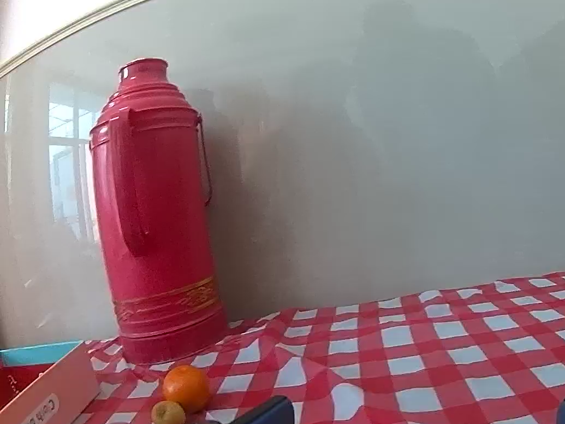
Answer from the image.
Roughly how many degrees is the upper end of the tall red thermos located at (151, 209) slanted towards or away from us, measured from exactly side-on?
towards by 2°
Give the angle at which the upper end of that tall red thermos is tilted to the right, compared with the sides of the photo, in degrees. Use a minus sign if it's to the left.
-7
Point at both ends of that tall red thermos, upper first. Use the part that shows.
(145, 57) and (182, 358)
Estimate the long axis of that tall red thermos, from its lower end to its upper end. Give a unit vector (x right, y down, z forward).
[-0.12, -0.99, -0.09]
